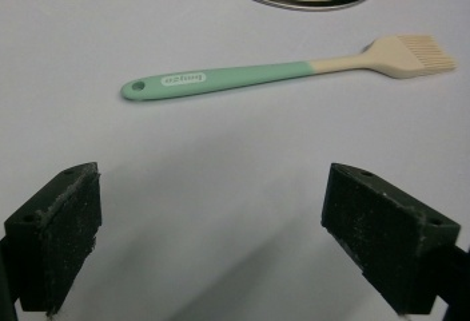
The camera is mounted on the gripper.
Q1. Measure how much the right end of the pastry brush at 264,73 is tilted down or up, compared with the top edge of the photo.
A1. Up by 8 degrees.

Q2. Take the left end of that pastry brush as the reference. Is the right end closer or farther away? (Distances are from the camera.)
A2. Farther away.

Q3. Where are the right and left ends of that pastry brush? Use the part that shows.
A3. 458,46 and 120,93

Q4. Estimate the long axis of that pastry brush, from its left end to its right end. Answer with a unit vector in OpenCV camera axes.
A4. (0.94, -0.17, 0.29)

